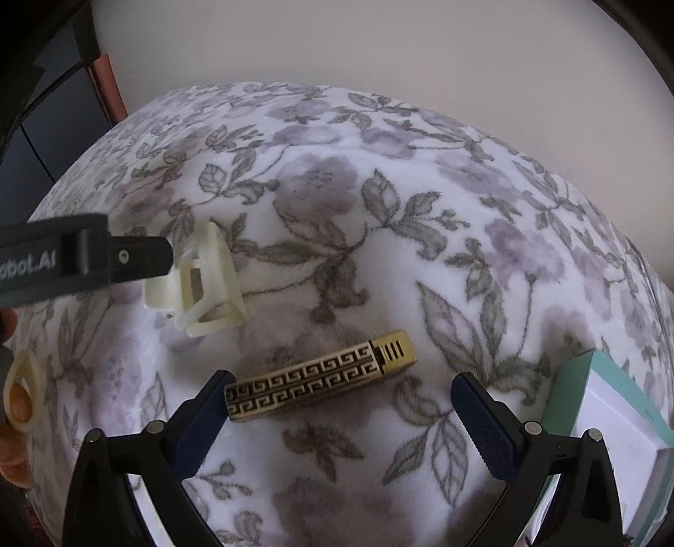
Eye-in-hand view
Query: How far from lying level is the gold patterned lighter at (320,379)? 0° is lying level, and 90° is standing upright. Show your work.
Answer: Ends: right (412,344); left (226,406)
Axis, left to right (right, down, forward): [0.94, -0.30, 0.14]
Up: [-0.04, -0.51, -0.86]
Result: 0°
